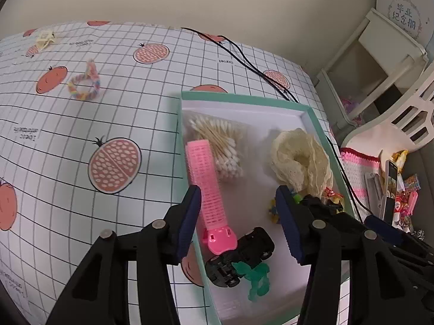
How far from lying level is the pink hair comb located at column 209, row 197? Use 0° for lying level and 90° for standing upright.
14°
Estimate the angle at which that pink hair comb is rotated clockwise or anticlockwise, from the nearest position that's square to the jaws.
anticlockwise by 15°
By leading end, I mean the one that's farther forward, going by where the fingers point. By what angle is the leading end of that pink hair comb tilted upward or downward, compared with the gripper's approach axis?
upward by 63°
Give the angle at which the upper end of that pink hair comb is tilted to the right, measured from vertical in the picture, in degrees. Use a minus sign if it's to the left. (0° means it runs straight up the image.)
-13
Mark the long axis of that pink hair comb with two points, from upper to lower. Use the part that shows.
column 197, row 140 and column 224, row 253
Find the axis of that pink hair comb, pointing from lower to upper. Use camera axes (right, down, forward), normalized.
[-0.21, -0.97, 0.11]
